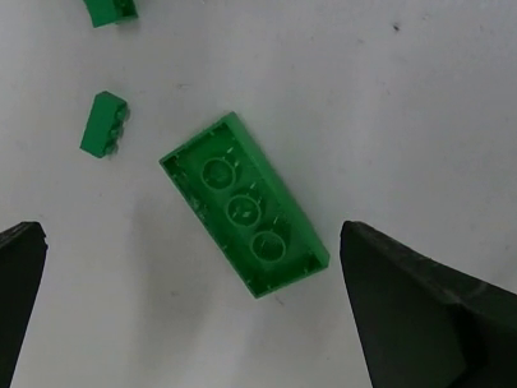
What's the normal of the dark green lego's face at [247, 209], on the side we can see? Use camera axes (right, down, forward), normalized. (-0.16, 0.30, -0.94)
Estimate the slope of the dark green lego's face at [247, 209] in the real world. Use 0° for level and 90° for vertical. 6 degrees
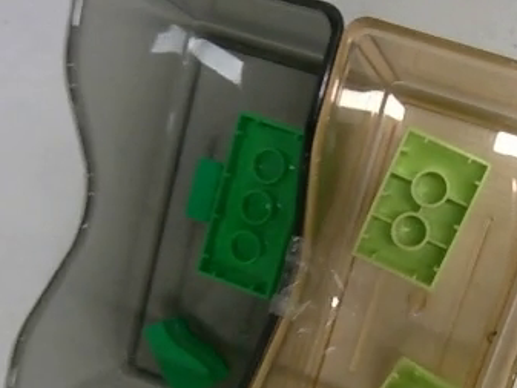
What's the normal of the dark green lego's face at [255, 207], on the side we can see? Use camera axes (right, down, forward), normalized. (-0.34, -0.05, -0.94)
